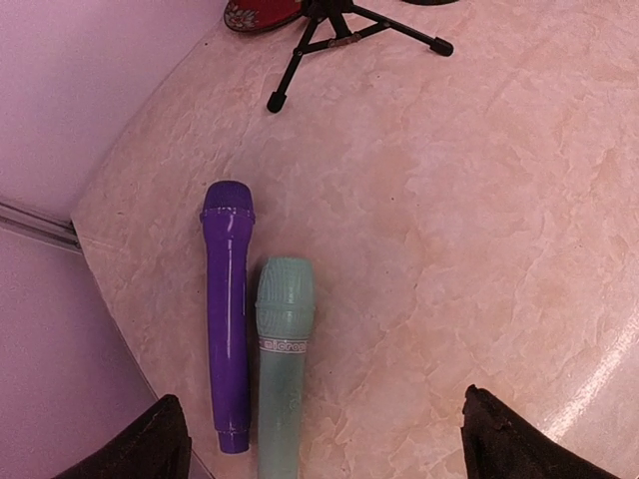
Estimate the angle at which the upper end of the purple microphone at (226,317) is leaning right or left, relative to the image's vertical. 2 deg left
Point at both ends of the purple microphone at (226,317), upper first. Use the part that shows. (226,181) and (236,453)
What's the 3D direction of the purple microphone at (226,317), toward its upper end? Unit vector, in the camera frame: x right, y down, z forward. [-0.05, -0.98, 0.19]
